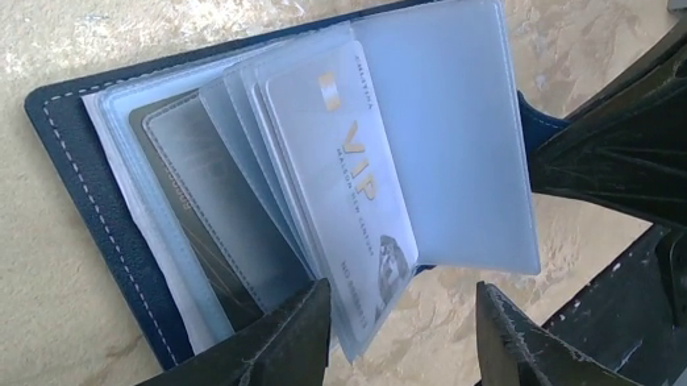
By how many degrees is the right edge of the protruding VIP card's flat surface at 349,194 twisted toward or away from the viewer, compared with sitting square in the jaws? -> Away by 60°
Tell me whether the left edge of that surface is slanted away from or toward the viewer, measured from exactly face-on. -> Toward
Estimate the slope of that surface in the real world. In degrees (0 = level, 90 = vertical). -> 23°
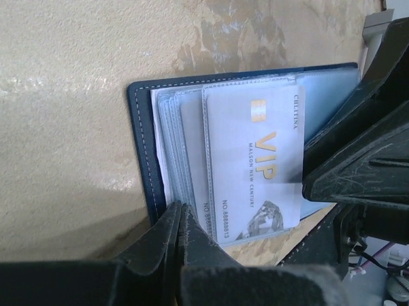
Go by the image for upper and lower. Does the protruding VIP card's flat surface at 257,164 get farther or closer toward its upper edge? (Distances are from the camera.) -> Closer
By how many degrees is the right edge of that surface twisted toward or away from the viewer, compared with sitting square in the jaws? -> Away by 9°
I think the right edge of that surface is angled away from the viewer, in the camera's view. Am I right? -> Yes
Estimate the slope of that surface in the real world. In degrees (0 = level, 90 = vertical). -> 35°
